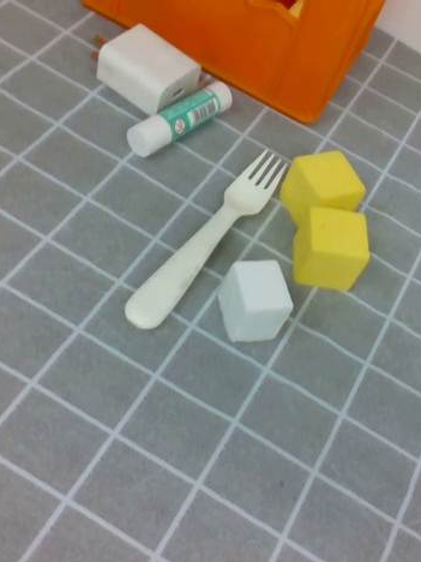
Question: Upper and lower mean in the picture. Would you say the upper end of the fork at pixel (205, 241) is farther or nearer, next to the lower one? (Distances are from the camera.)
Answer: Farther.

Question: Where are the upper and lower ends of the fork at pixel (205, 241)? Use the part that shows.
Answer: (279, 156) and (133, 324)

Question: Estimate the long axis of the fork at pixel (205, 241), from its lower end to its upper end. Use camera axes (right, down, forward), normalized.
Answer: (0.49, -0.61, 0.62)

